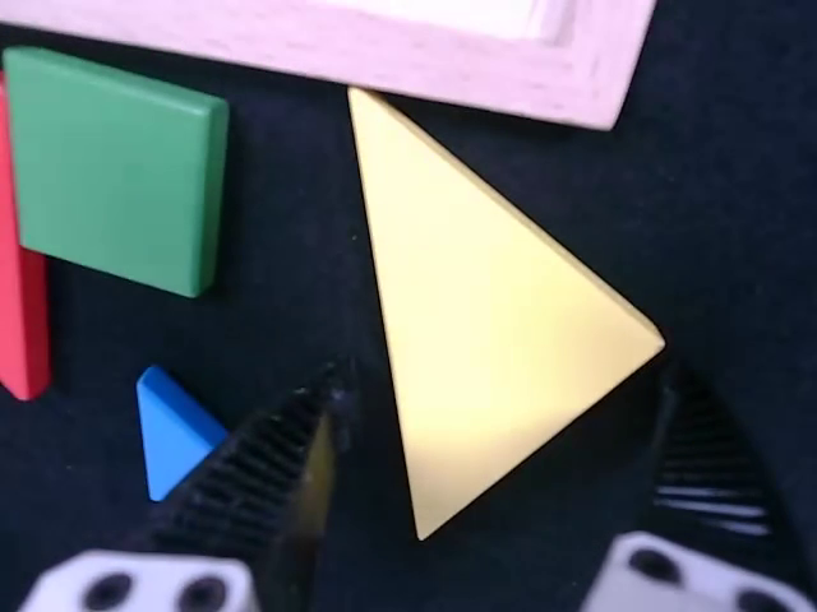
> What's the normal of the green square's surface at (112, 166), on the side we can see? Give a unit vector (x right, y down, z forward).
x=-0.13, y=0.44, z=-0.89
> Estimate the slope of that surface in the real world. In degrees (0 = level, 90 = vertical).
3 degrees
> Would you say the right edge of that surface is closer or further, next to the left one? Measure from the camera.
Closer
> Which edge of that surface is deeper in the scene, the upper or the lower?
The lower edge
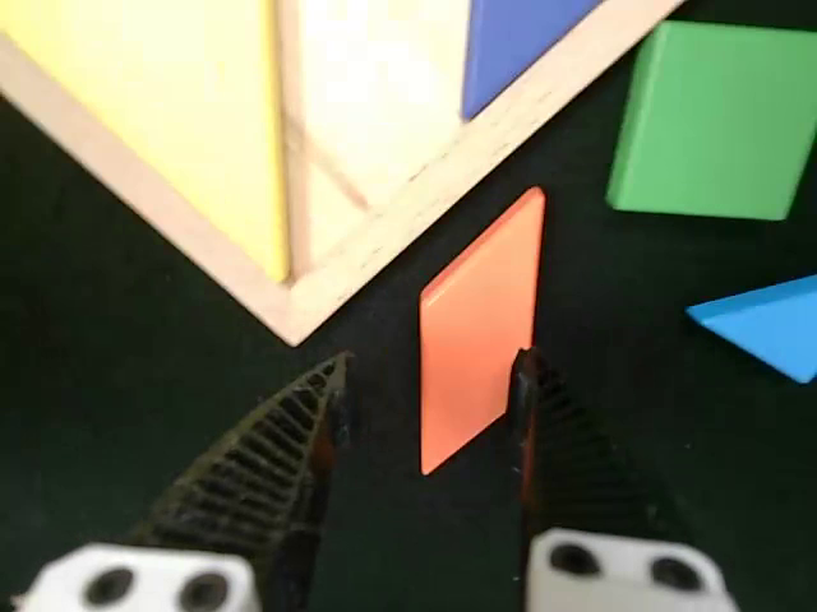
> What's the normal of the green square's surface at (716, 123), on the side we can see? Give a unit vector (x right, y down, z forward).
x=0.02, y=0.40, z=-0.92
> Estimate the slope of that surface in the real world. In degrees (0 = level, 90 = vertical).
1 degree
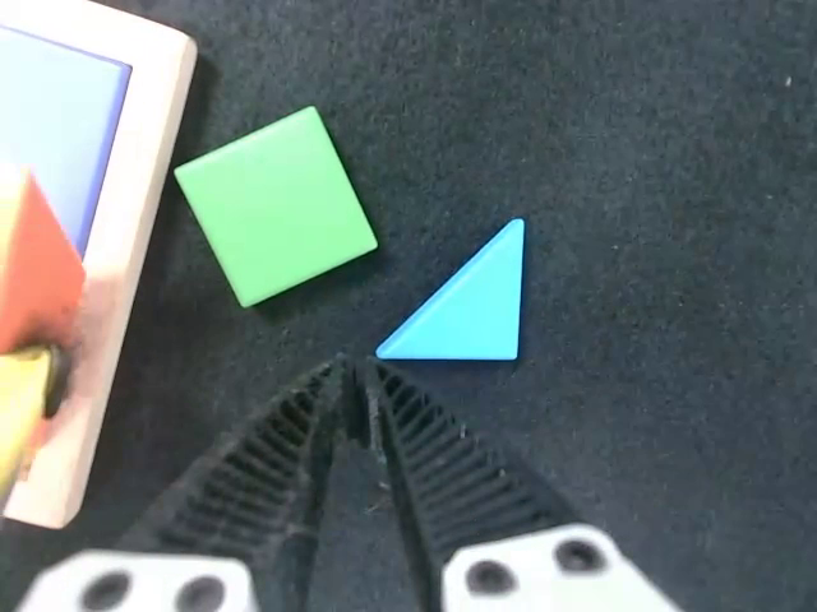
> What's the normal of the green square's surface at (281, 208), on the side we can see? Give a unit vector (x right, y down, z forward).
x=0.06, y=0.15, z=-0.99
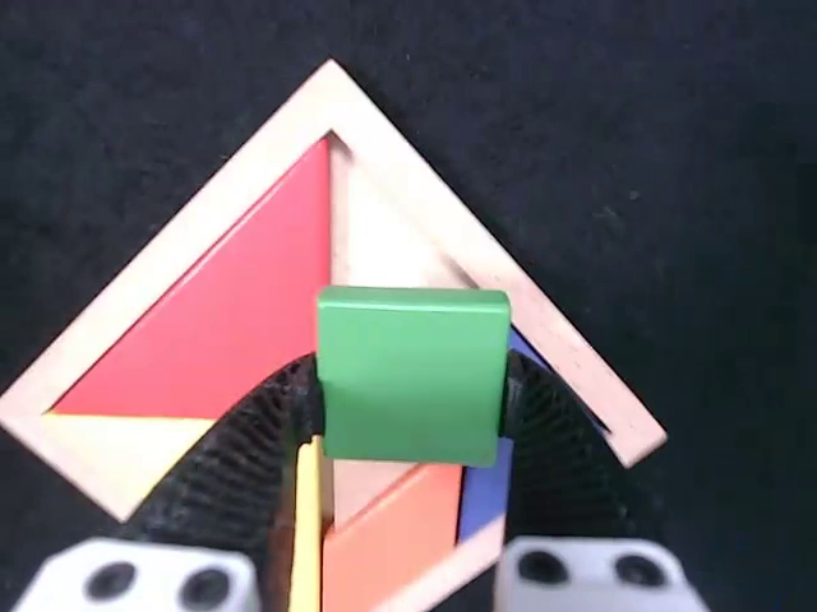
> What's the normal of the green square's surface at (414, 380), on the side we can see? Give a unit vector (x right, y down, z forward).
x=-0.05, y=0.31, z=-0.95
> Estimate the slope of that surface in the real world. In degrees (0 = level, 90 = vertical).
5 degrees
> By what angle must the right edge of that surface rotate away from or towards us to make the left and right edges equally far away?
Turn it away from us by 3 degrees
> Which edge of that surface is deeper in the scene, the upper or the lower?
The lower edge
